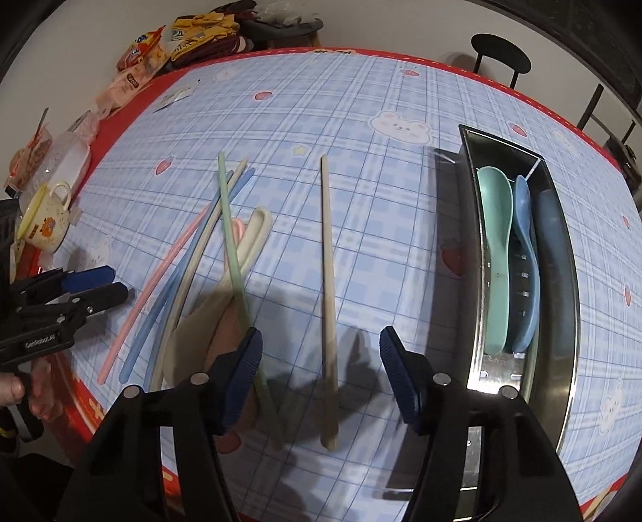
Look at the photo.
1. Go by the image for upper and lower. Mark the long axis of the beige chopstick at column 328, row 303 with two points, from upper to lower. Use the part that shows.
column 323, row 155 and column 330, row 450
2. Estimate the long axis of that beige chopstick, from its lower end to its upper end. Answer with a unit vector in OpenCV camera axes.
(-0.01, -0.91, 0.41)
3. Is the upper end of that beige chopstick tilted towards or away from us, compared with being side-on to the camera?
Away from us
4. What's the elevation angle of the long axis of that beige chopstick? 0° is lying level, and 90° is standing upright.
1 degree
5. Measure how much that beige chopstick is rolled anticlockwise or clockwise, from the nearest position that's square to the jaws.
1 degree anticlockwise
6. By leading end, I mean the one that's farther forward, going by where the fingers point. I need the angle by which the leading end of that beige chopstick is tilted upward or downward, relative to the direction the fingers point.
53 degrees upward
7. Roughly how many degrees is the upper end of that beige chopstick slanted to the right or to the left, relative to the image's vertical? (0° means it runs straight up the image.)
1 degree to the left
